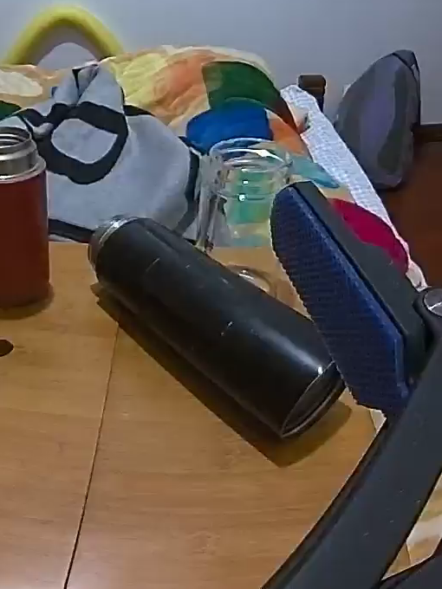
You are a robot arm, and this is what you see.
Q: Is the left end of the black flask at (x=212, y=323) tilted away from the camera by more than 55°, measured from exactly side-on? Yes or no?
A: No.
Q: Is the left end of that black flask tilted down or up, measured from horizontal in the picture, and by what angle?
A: 39° up.
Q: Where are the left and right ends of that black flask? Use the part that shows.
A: (x=100, y=227) and (x=326, y=412)
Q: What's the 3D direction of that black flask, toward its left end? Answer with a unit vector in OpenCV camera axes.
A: [-0.65, -0.51, 0.56]
